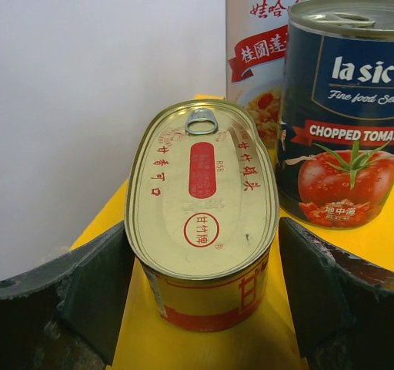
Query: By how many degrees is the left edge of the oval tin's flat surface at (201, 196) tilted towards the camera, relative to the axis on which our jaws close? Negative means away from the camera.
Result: -3
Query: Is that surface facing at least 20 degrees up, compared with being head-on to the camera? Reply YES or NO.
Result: YES
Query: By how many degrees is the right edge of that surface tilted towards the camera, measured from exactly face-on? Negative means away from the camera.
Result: 6
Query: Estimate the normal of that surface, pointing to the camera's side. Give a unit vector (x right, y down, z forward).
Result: [-0.09, -0.68, -0.72]
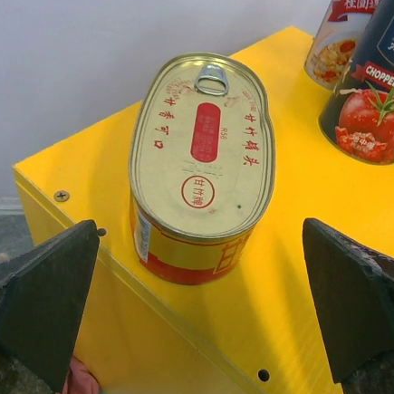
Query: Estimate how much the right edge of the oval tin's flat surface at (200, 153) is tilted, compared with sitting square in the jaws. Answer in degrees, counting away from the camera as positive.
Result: 11
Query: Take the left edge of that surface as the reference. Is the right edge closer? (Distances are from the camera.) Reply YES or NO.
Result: NO
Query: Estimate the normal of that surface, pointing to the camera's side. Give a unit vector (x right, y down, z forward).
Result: [0.17, -0.63, -0.76]
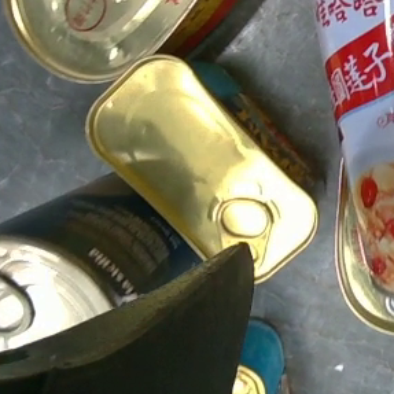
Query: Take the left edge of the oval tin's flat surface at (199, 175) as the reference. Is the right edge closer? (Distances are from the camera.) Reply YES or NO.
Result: YES
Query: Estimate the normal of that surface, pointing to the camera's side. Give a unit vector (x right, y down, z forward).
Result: [-0.34, 0.29, -0.89]
